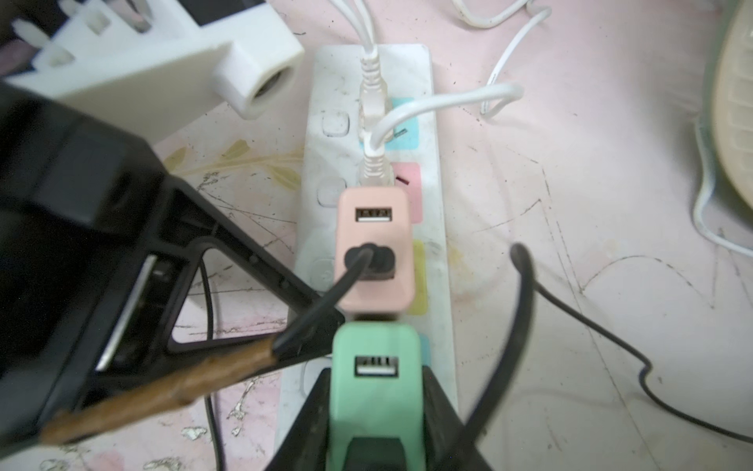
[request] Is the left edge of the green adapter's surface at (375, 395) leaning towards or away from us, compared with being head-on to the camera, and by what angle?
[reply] towards us by 1°
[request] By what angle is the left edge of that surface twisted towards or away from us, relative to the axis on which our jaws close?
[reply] towards us by 1°
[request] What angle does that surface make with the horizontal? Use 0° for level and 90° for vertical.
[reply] 1°
